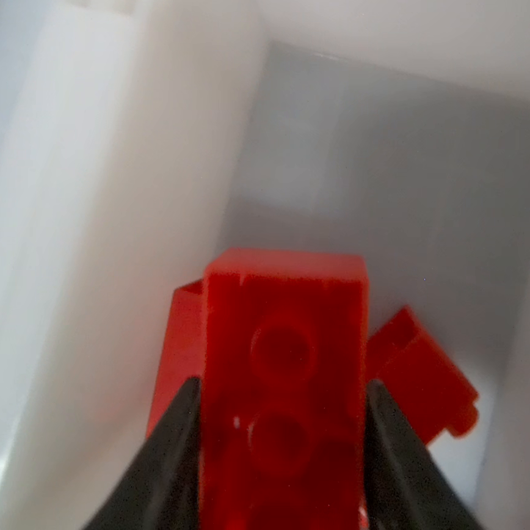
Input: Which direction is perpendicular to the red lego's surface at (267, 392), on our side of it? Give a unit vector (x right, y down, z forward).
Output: (-0.12, 0.21, -0.97)
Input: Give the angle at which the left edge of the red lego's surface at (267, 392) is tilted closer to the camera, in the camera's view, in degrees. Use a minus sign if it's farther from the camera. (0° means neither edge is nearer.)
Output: -7
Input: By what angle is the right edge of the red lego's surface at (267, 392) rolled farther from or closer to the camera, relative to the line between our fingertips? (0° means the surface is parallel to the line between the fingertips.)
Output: 5 deg closer
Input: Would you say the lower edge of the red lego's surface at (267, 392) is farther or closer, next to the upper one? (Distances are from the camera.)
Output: farther
